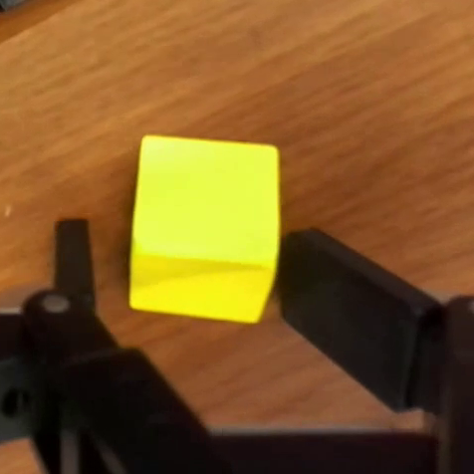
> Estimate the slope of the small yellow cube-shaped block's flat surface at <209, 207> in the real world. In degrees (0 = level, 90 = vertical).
36°
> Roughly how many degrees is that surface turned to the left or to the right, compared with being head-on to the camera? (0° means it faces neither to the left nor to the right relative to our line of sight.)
to the right by 2°
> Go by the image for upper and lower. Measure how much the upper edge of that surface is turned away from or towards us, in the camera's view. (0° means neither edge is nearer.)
away from us by 24°
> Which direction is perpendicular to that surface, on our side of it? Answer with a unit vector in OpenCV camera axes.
x=0.07, y=-0.37, z=-0.93
